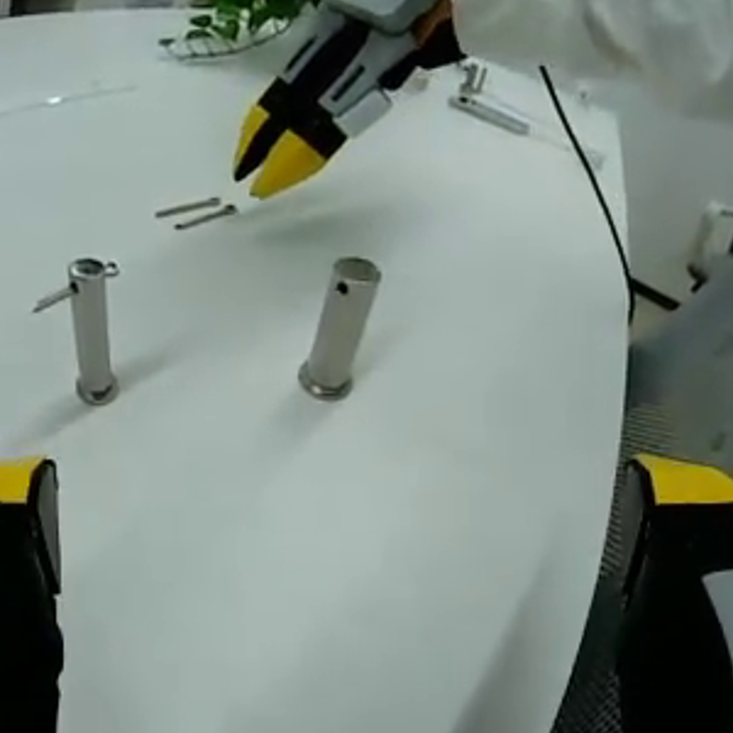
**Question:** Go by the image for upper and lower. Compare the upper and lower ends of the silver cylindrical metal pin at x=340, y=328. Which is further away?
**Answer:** Lower

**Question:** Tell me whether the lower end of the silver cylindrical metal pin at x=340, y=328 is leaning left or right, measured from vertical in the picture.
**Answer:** Left

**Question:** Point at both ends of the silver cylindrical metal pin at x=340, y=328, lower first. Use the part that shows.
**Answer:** x=319, y=397 and x=361, y=258

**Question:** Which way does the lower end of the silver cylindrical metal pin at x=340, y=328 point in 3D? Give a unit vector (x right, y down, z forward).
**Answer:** [-0.25, 0.70, 0.67]

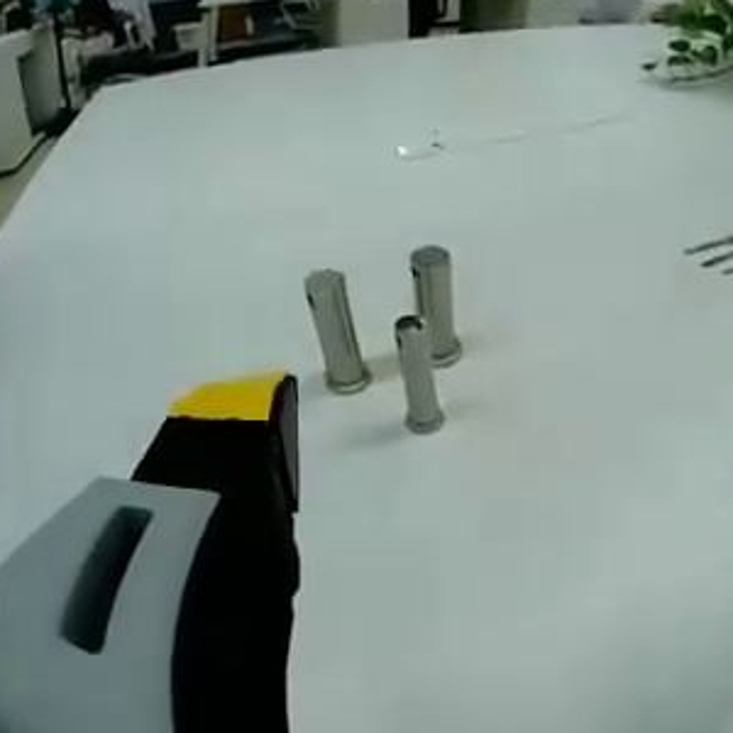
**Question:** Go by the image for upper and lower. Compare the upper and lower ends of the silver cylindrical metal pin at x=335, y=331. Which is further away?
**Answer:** Lower

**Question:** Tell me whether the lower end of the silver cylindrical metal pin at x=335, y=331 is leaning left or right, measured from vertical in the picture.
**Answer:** Right

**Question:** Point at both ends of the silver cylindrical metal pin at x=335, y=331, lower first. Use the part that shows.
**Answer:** x=351, y=391 and x=321, y=271

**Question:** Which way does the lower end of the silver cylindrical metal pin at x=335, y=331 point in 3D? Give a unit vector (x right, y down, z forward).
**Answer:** [0.15, 0.71, 0.69]

